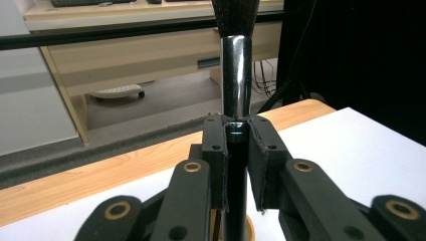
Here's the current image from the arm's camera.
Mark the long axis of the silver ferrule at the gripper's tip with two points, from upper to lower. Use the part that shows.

(x=236, y=35) and (x=236, y=119)

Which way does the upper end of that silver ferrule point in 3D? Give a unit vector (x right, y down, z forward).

(-0.01, -0.99, -0.11)

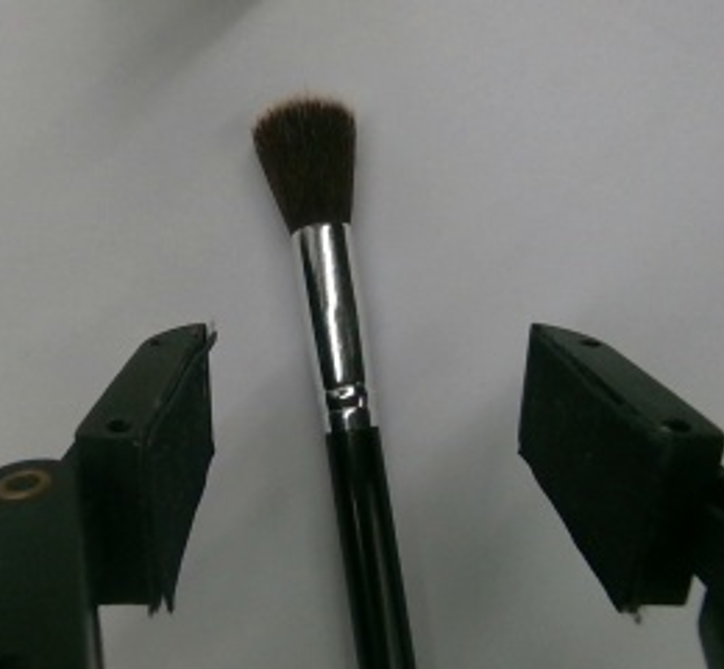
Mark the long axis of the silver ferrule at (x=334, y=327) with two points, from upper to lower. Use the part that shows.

(x=316, y=224) and (x=351, y=430)

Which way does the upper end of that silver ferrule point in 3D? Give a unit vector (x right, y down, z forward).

(-0.17, -0.97, 0.15)

